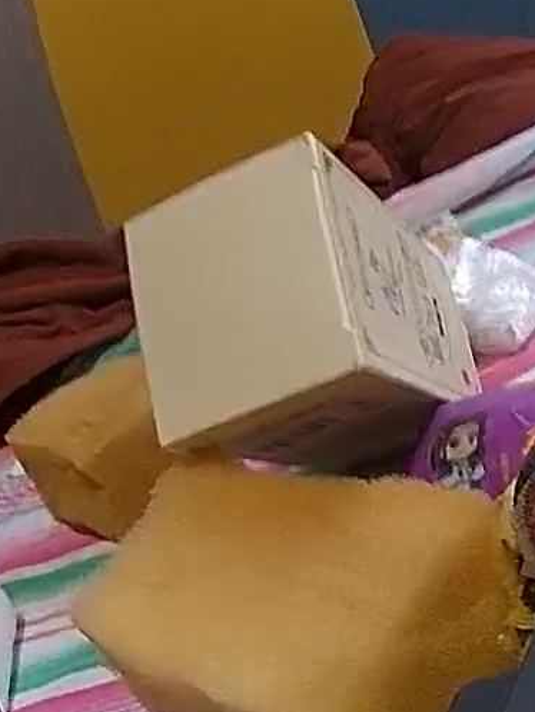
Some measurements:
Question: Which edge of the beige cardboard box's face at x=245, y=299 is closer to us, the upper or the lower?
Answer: lower

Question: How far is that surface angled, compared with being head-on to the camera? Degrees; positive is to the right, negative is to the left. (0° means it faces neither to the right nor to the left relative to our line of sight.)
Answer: -29

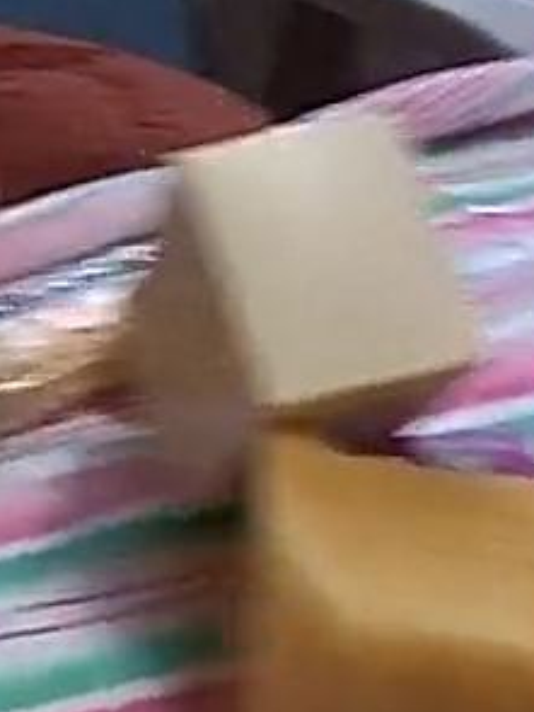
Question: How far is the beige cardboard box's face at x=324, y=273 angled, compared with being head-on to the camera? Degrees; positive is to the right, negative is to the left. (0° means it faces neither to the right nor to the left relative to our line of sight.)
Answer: 18

